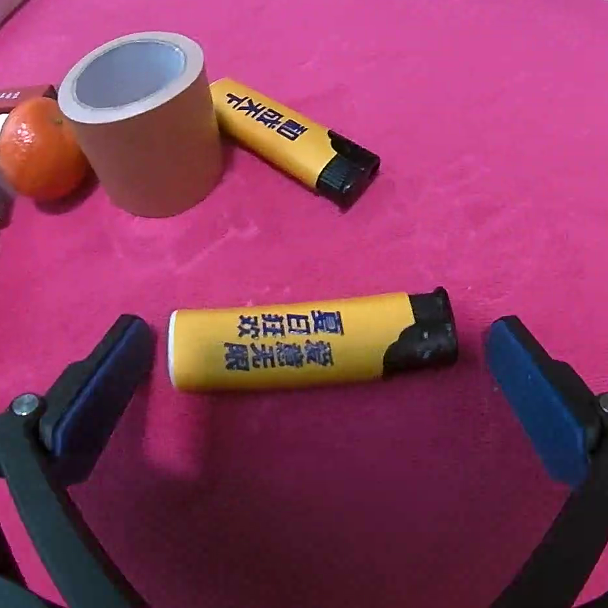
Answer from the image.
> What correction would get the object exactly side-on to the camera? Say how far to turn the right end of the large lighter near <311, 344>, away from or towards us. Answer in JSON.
{"turn": "towards", "degrees": 1}
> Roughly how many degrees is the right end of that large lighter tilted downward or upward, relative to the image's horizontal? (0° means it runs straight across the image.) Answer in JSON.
{"direction": "up", "degrees": 5}
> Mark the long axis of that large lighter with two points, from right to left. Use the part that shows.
<454, 324> and <167, 351>
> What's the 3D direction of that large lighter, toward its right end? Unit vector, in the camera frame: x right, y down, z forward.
(1.00, -0.09, 0.01)
